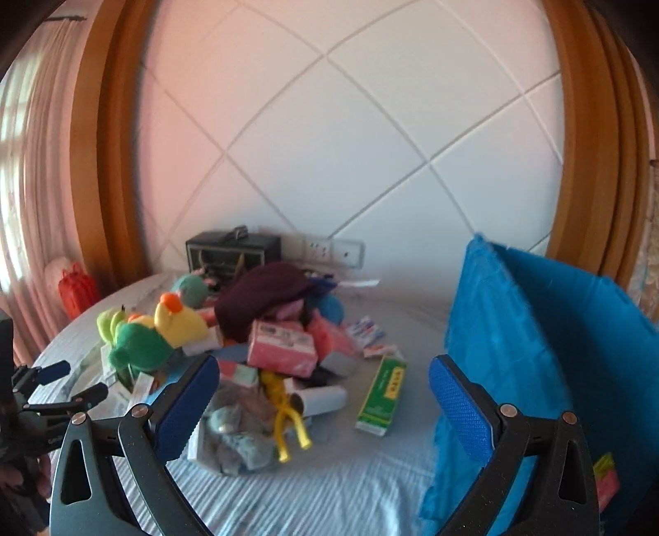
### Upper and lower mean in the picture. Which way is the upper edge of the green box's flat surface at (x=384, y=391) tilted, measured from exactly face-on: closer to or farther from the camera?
Farther

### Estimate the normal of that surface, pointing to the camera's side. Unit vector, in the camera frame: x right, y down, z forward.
x=0.06, y=-0.91, z=-0.42

